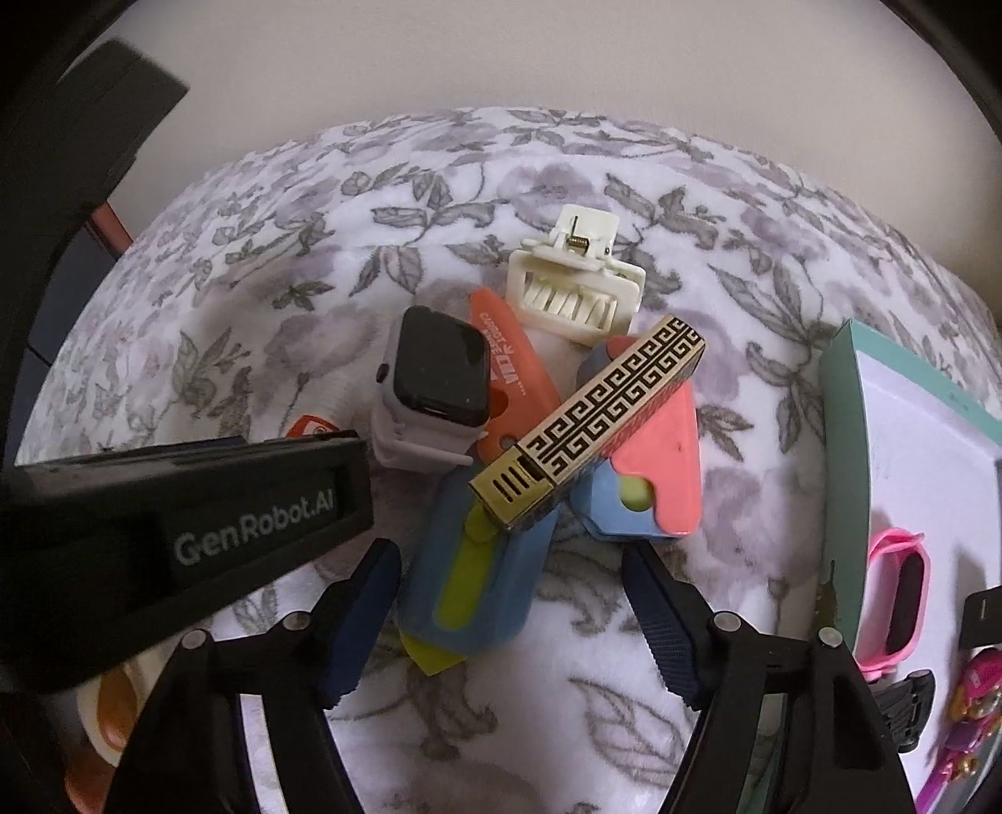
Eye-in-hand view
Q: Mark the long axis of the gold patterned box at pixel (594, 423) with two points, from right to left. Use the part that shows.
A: (695, 330) and (490, 514)
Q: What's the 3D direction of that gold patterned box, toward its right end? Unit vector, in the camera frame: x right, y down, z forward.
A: [0.76, -0.61, 0.21]
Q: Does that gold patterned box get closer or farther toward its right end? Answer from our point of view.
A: Farther
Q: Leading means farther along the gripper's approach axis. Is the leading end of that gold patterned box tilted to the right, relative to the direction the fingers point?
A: Yes
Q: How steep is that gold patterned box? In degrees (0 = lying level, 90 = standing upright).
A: 1°
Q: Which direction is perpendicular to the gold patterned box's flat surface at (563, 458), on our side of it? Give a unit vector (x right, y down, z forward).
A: [-0.06, -0.40, -0.92]
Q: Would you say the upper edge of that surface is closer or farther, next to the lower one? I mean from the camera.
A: Farther
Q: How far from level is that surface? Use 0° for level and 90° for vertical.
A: 6°
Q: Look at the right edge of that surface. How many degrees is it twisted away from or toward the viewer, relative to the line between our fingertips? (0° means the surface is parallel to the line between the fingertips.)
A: Toward by 3°
